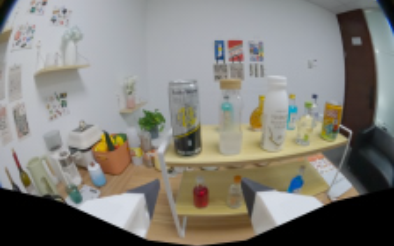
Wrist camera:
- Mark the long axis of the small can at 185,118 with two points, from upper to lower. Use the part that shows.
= 182,80 and 189,155
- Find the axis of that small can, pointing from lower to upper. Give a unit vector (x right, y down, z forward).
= [-0.07, -0.94, -0.34]
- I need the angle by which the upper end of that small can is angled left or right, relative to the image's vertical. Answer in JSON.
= {"direction": "left", "degrees": 5}
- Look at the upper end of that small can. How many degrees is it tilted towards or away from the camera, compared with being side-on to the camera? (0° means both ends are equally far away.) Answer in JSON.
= {"direction": "towards", "degrees": 19}
